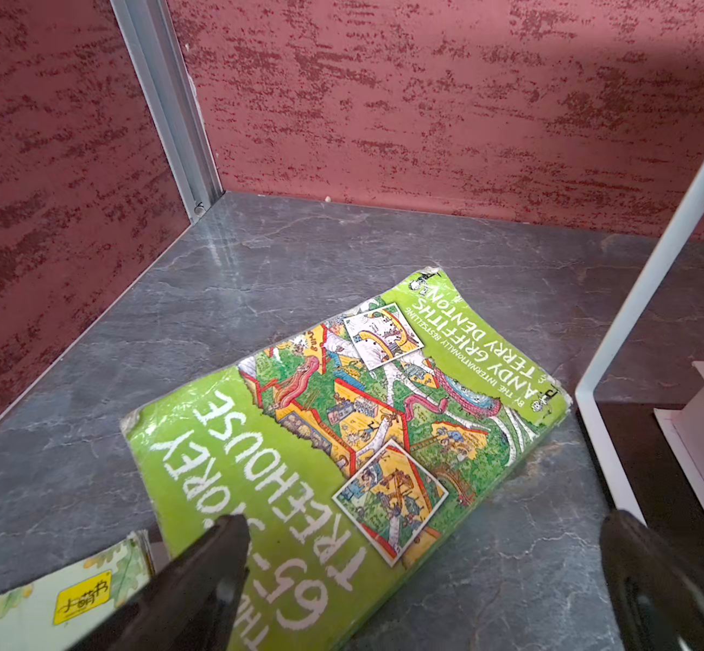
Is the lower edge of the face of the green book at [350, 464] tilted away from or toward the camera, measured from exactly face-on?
Toward
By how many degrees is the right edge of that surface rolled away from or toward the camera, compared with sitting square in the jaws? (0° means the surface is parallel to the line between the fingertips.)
Away by 6°
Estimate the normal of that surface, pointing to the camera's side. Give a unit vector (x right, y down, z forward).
x=-0.04, y=-0.69, z=-0.72
